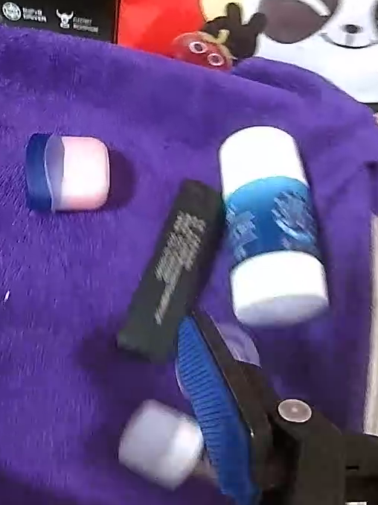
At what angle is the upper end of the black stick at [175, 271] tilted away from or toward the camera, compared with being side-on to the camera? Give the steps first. Ends: upper [207, 184]; lower [141, 357]
Axis, lower to upper (right, down, forward): [0.30, -0.82, 0.49]
Result: away by 28 degrees
